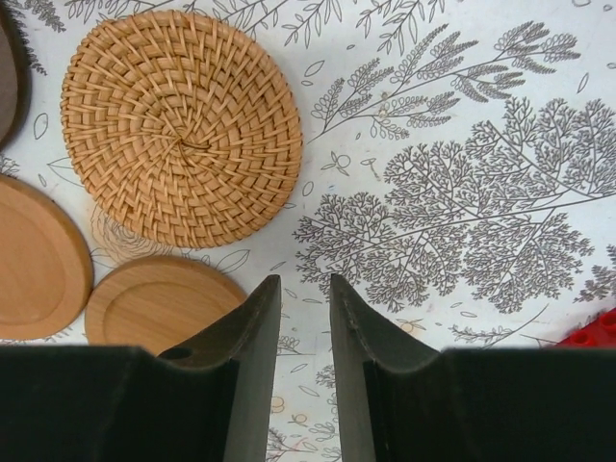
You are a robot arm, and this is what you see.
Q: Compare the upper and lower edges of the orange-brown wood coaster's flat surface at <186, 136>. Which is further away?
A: The lower edge
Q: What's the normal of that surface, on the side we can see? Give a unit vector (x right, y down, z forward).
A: x=0.01, y=0.39, z=-0.92
